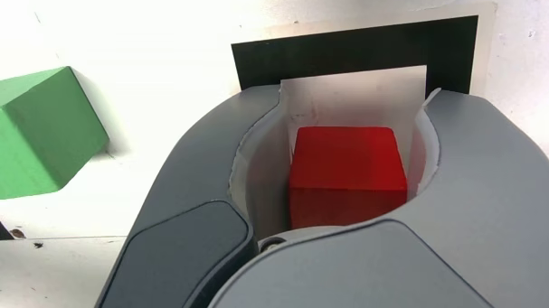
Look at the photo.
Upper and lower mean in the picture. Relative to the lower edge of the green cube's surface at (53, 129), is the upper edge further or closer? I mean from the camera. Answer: Further
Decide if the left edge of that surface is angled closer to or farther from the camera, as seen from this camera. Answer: Closer to the camera
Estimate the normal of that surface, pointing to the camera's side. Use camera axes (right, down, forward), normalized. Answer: (0.97, -0.12, -0.22)
